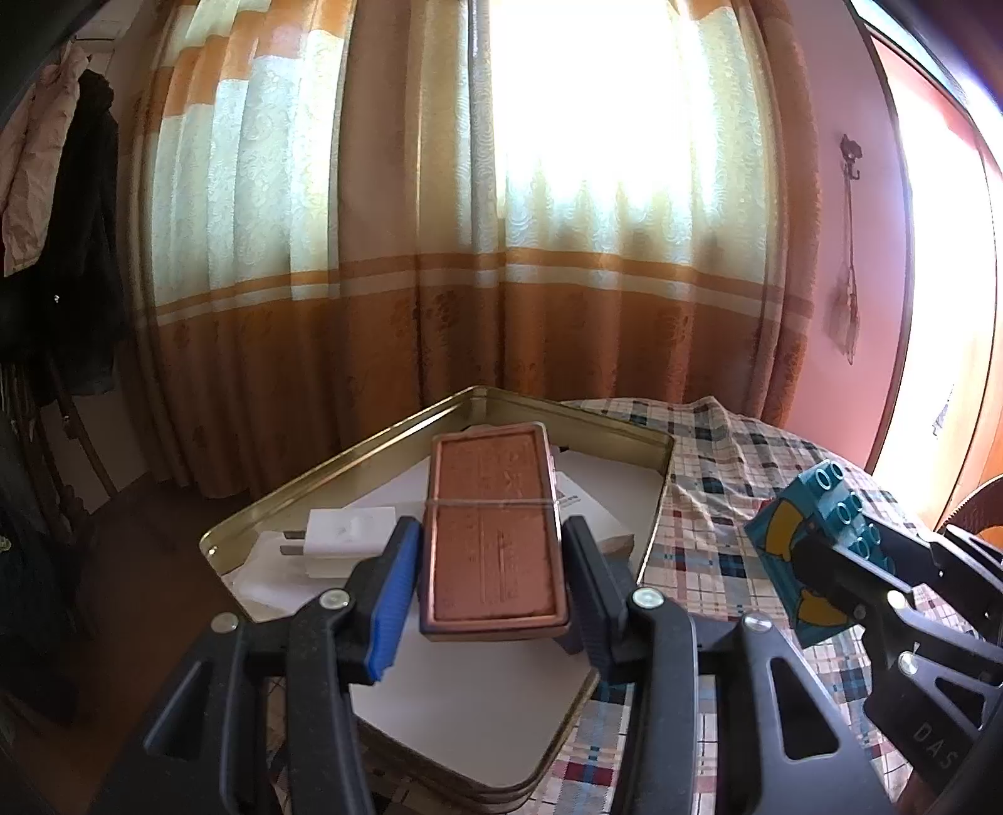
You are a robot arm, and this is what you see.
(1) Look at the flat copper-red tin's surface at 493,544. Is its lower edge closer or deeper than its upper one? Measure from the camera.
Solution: Closer
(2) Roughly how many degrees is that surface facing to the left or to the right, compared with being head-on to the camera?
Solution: 8 degrees to the left
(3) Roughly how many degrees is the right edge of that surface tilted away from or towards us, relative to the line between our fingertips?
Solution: 8 degrees towards us
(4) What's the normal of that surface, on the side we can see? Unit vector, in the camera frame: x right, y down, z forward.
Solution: (-0.11, -0.71, -0.70)
